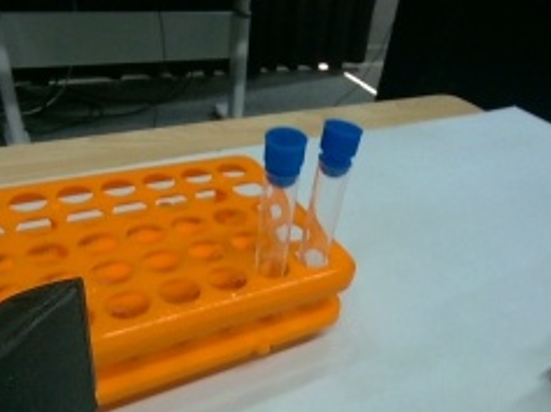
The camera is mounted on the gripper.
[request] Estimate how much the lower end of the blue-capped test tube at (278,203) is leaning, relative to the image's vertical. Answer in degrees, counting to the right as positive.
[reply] -8
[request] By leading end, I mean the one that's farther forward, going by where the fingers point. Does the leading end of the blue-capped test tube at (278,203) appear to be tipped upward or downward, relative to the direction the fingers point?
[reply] Down
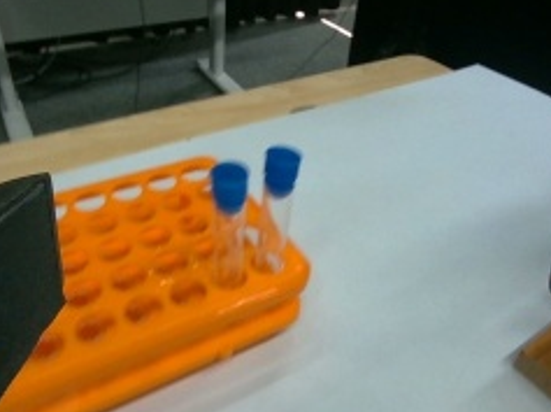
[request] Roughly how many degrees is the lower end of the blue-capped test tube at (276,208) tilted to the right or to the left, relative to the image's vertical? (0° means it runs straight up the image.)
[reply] 7 degrees left
